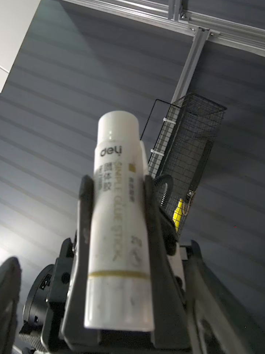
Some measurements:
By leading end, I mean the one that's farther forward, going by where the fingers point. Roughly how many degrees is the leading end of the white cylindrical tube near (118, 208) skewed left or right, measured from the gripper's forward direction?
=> Right by 4°
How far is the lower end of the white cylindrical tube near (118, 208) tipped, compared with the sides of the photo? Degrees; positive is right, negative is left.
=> -1
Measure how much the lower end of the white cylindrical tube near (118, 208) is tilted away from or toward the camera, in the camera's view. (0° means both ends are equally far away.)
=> Toward the camera by 23°
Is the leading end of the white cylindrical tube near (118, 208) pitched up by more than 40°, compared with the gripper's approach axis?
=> No
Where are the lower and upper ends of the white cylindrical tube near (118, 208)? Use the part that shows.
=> (117, 330) and (119, 111)
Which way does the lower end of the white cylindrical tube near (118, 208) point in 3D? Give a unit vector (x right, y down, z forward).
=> [0.01, 0.89, -0.45]
